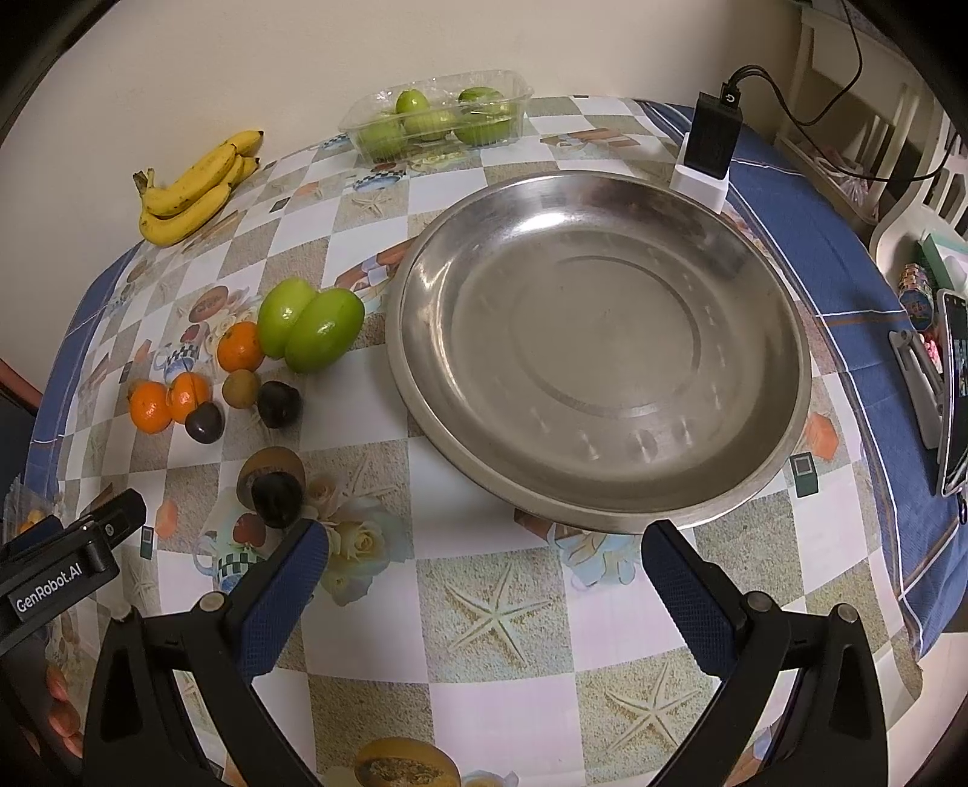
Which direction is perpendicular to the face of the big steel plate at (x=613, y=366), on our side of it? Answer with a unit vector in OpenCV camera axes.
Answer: x=-0.11, y=-0.43, z=-0.90
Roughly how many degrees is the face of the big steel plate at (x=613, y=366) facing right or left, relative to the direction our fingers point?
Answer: 8 degrees left
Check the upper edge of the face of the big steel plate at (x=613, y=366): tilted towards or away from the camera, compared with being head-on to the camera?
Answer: Away
